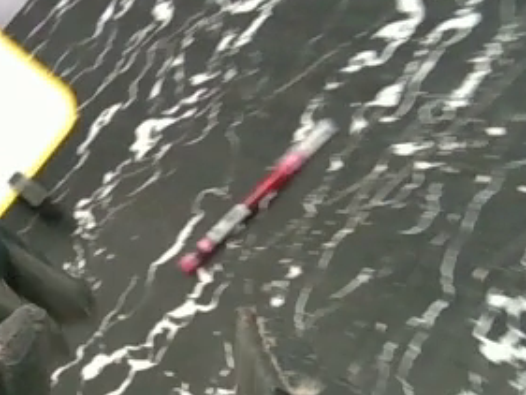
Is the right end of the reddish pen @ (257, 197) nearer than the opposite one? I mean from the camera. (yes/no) no
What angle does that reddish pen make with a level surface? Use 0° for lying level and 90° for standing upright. 1°
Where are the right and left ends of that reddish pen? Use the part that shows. (332, 123) and (183, 269)
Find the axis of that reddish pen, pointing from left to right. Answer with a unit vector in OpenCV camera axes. x=0.70, y=-0.69, z=0.20
